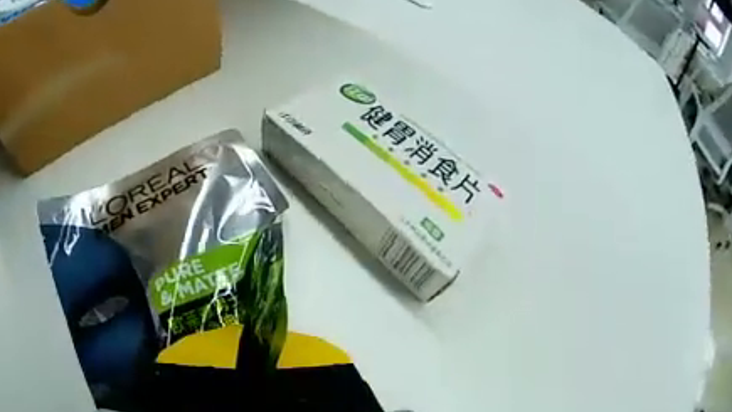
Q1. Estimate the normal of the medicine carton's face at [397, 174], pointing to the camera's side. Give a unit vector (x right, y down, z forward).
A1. x=0.23, y=-0.55, z=-0.80

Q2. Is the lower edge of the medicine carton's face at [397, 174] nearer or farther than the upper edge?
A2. nearer

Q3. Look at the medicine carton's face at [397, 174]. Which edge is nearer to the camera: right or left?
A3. left

